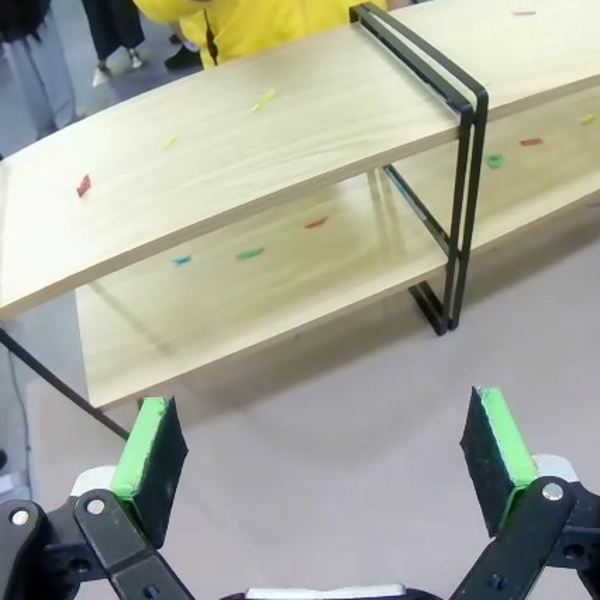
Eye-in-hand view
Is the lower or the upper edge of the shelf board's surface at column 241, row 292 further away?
the upper edge

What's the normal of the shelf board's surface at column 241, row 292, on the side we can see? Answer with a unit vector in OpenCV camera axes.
[-0.16, -0.53, -0.84]

